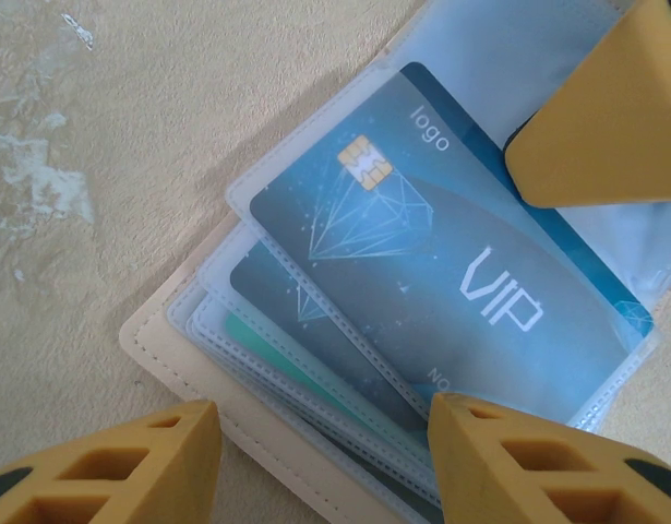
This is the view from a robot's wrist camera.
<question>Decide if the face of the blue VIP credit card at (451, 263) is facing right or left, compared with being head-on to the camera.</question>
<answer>right</answer>
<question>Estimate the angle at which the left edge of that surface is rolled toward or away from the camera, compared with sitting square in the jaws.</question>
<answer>5 deg toward</answer>
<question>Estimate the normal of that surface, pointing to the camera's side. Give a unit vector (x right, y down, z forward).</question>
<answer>[0.13, -0.10, -0.99]</answer>
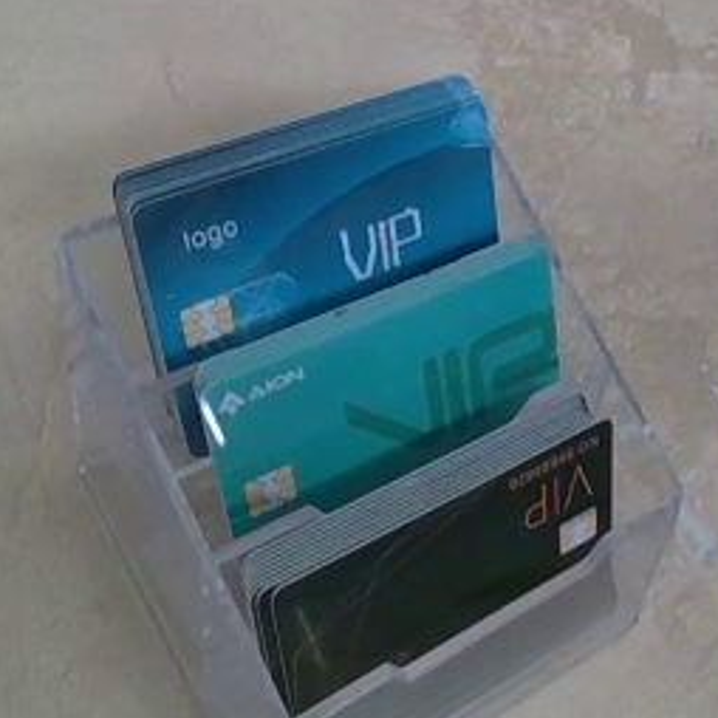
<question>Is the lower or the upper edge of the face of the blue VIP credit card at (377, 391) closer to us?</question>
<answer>upper</answer>
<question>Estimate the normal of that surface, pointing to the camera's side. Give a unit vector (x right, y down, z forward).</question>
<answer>[0.54, 0.23, -0.81]</answer>
